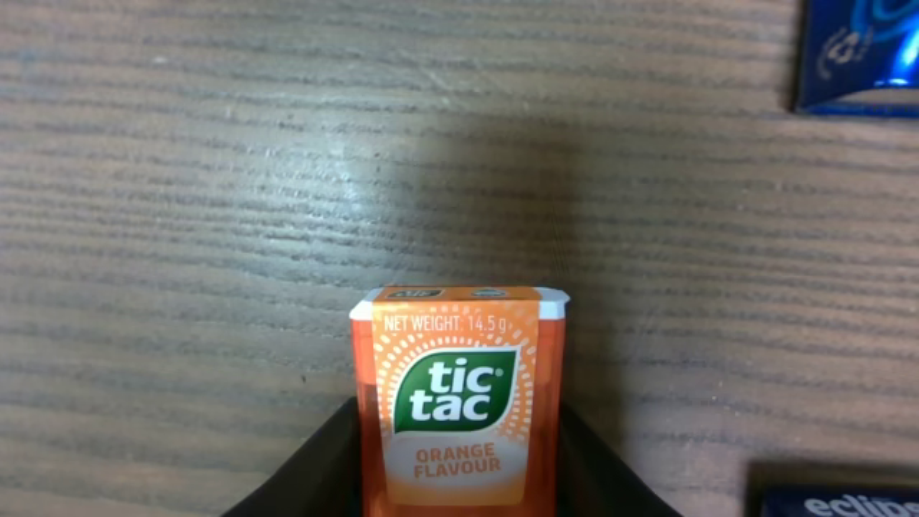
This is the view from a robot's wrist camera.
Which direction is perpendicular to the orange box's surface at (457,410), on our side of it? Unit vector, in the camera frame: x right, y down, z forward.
[0.03, 0.11, -0.99]
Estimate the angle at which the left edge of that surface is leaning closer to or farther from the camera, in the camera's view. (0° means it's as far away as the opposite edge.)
1 degree closer to the camera
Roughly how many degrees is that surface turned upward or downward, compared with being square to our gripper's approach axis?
20 degrees upward
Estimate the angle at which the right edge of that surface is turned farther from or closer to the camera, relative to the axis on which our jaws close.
4 degrees farther from the camera
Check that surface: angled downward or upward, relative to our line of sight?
downward
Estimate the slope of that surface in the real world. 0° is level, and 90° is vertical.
1 degree
